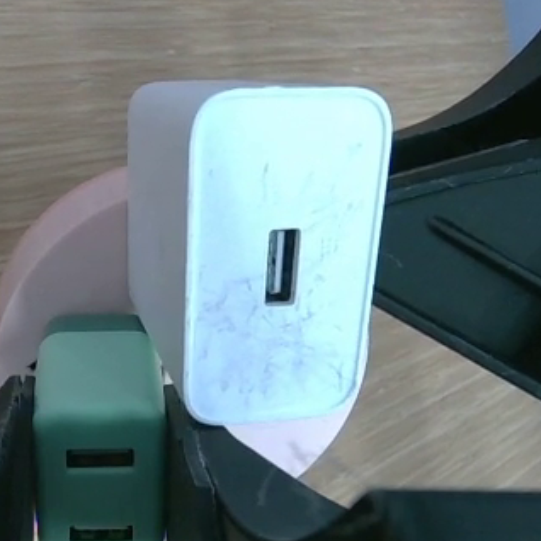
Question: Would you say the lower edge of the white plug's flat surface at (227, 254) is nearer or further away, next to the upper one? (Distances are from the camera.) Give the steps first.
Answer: Normal (right, down, forward): x=0.32, y=0.27, z=-0.91
Result: further away

